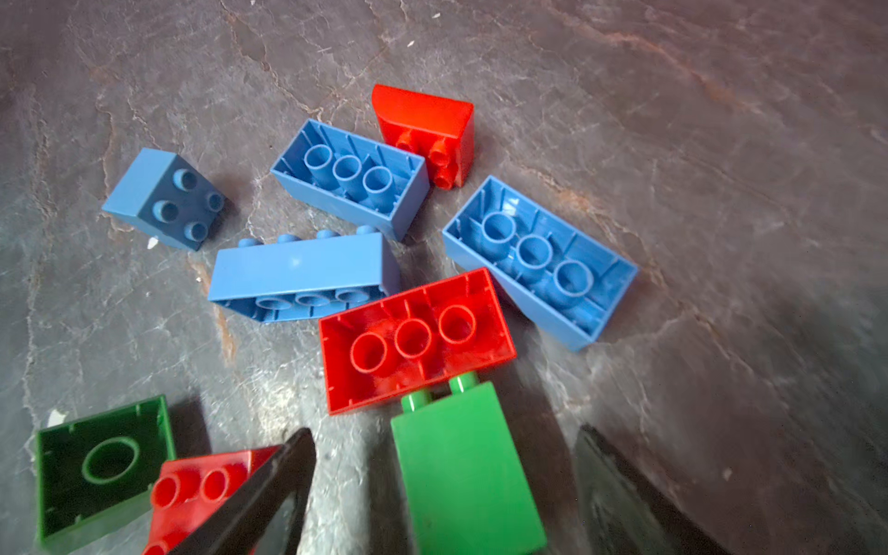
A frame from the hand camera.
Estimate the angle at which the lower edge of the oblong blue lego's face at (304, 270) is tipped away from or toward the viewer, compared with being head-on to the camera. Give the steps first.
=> Normal (right, down, forward): x=-0.09, y=-0.34, z=-0.94
Result: 24° toward the viewer
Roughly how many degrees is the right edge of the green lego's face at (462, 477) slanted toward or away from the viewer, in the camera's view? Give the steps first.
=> Normal (right, down, forward): x=-0.11, y=-0.35, z=-0.93
Result: 3° toward the viewer
